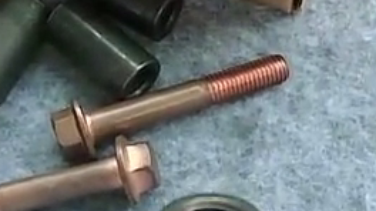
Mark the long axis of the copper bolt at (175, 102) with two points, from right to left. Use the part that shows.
(288, 65) and (56, 140)
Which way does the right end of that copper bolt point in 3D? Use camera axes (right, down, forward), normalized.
(0.93, -0.31, 0.21)
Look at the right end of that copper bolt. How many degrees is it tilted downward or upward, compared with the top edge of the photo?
18 degrees up
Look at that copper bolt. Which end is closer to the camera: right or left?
left
